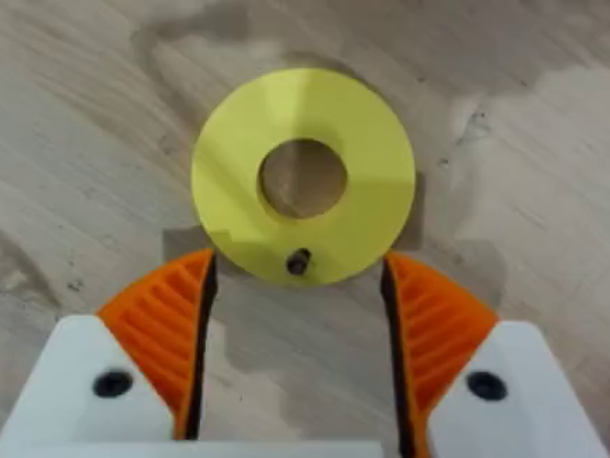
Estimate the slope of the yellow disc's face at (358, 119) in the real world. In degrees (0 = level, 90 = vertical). 0°.
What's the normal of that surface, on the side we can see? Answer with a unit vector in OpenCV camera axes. x=0.00, y=0.31, z=-0.95
